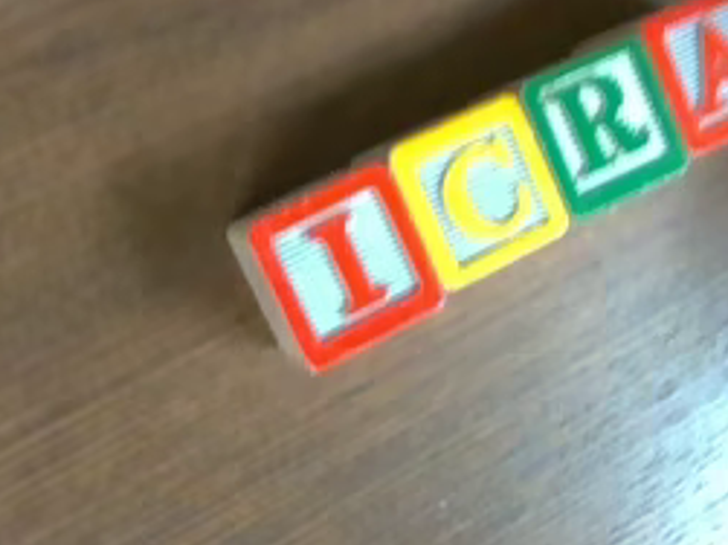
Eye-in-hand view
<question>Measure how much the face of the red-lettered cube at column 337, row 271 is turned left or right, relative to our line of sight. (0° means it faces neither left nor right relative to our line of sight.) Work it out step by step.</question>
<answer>Normal (right, down, forward): (0.27, 0.05, -0.96)
Result: Right by 14°</answer>
